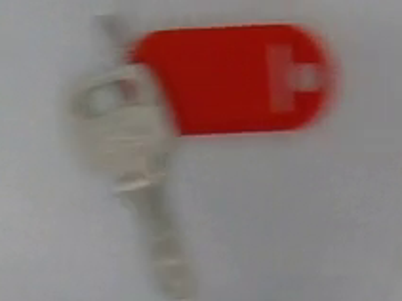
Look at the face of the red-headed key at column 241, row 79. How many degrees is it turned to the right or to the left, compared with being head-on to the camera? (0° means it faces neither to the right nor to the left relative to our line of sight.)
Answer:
9° to the left.
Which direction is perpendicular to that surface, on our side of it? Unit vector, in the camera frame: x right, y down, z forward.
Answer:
[-0.21, -0.07, -0.98]
